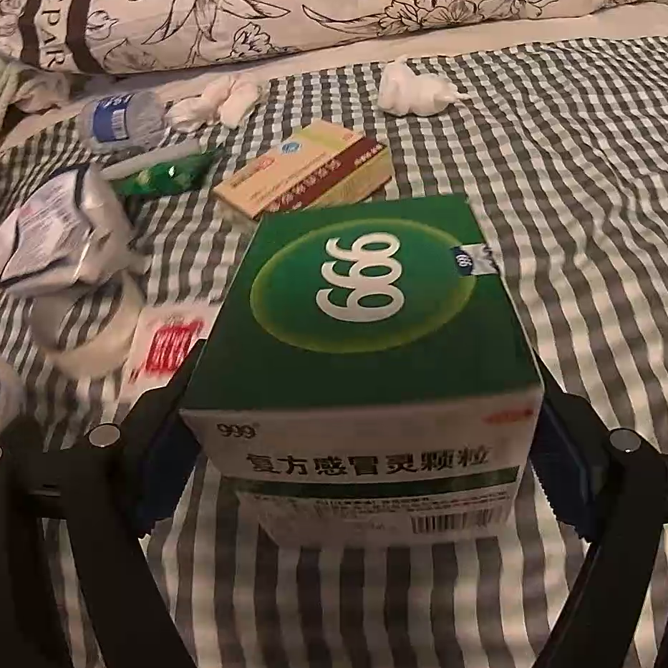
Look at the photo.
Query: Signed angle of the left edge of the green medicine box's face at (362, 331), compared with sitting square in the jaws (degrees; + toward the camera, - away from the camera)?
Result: -6
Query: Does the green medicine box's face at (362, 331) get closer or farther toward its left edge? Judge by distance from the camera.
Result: farther
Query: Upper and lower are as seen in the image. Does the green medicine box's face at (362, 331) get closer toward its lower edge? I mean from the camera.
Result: yes
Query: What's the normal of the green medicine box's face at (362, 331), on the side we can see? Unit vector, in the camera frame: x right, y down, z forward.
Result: [-0.14, -0.74, -0.65]
